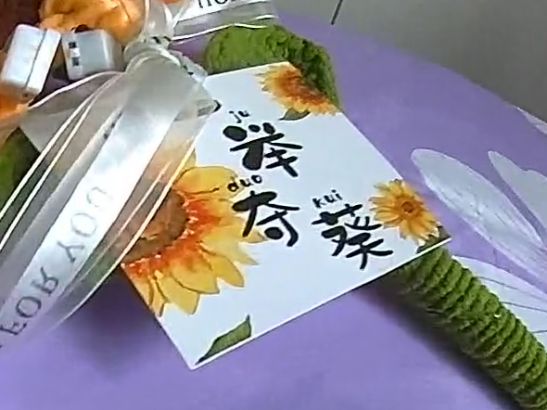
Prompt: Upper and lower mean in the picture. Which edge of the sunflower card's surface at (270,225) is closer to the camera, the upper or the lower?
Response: lower

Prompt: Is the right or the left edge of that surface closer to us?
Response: left

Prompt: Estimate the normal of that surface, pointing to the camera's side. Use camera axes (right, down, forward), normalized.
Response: x=0.35, y=-0.61, z=-0.72

